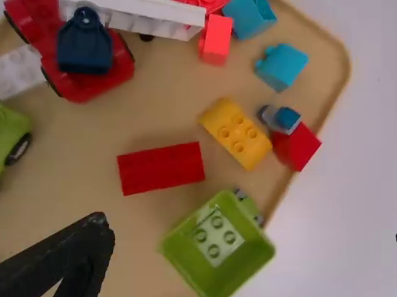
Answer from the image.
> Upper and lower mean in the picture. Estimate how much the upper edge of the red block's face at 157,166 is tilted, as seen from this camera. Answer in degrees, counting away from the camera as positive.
-5
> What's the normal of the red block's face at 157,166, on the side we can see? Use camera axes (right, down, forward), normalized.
(0.03, 0.04, -1.00)
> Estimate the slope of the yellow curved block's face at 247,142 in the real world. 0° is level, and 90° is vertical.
10 degrees.
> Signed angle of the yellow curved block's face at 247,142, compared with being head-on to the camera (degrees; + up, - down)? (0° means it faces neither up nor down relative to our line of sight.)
-1
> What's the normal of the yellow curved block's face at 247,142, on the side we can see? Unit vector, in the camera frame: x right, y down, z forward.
(-0.14, 0.03, -0.99)
